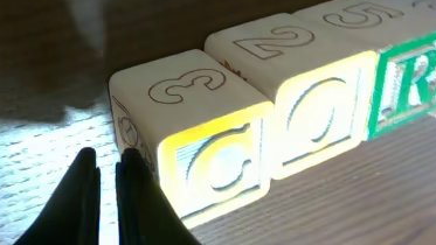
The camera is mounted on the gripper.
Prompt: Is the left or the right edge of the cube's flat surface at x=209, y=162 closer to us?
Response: The left edge

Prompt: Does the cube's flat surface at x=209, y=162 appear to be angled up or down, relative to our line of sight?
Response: Down

